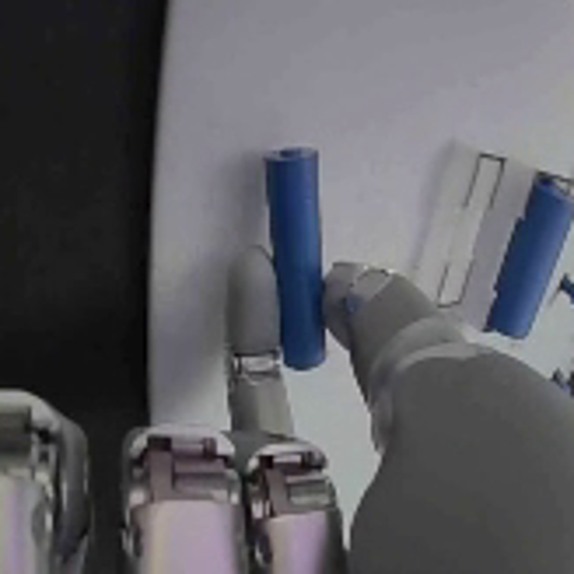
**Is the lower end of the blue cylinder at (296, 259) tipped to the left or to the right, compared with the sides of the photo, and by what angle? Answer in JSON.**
{"direction": "right", "degrees": 4}

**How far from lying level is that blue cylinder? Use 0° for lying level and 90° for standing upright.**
13 degrees

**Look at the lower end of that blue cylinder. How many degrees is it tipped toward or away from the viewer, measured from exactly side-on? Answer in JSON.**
{"direction": "away", "degrees": 15}

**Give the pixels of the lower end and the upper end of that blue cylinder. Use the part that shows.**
(304, 369) and (289, 148)

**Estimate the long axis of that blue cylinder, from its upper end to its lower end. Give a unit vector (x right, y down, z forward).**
[0.09, 0.95, 0.30]

